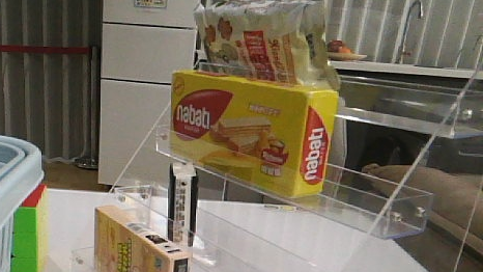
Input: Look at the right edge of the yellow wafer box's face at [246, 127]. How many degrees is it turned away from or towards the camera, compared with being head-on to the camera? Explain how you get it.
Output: Normal (right, down, forward): (-0.74, 0.08, -0.67)
Result: towards the camera by 48 degrees
